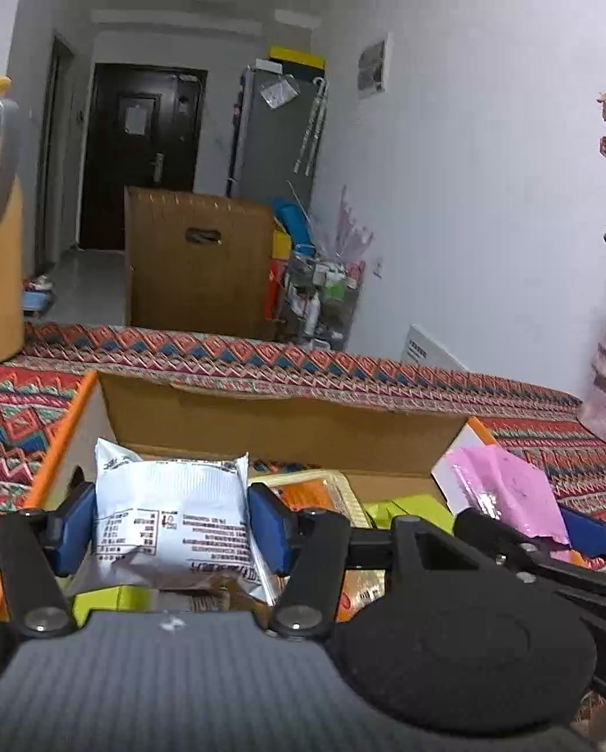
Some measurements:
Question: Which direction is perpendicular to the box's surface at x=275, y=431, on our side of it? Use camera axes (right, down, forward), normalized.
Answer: [0.21, 0.45, -0.87]

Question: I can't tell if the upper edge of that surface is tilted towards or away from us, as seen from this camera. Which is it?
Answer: towards

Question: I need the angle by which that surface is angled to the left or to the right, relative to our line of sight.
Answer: right by 10°

